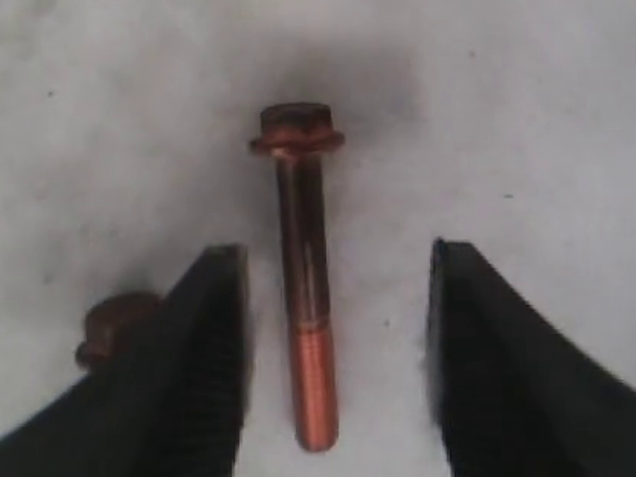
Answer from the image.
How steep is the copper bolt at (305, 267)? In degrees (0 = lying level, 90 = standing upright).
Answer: 4 degrees.
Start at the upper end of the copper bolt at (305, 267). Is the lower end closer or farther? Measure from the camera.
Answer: Farther.
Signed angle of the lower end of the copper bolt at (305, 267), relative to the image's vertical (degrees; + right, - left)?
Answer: 5
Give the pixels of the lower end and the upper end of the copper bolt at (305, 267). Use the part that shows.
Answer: (320, 451) and (291, 103)
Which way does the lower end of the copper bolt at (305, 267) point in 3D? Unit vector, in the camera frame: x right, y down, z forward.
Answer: (0.08, 0.96, 0.28)
